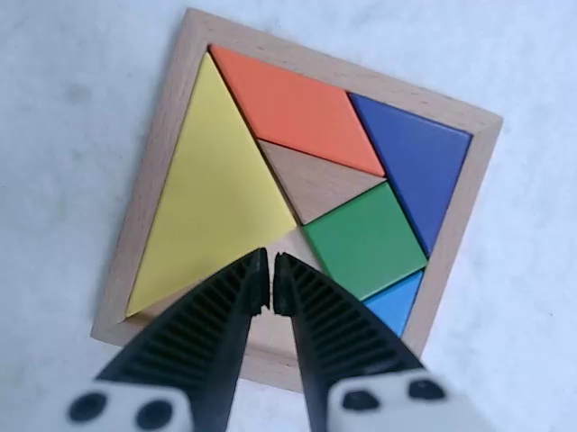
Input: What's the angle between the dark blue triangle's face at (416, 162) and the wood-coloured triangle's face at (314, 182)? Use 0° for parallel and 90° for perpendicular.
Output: 1°.
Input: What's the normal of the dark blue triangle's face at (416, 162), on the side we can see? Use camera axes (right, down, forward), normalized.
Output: (0.07, 0.02, -1.00)
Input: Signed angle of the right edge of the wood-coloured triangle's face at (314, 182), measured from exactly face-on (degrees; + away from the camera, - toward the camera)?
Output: 6
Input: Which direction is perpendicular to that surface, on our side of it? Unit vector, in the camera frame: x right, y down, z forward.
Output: (0.04, 0.02, -1.00)
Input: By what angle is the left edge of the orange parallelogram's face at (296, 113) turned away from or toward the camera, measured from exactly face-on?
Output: Toward the camera by 4°.
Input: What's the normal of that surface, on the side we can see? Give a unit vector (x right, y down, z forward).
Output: (0.04, 0.03, -1.00)
